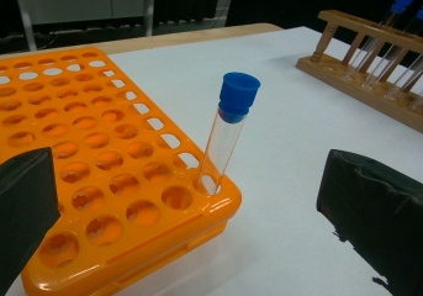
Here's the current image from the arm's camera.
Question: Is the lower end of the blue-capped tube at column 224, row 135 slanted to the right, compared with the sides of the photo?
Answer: No.

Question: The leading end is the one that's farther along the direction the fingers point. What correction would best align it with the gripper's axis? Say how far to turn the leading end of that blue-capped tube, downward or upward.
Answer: Turn it upward by 66°.

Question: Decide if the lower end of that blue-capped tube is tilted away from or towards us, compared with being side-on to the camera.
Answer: Away from us.

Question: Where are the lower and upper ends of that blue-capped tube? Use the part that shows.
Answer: column 203, row 193 and column 246, row 74

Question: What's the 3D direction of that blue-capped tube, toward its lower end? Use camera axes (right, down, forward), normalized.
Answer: x=-0.24, y=0.73, z=0.64

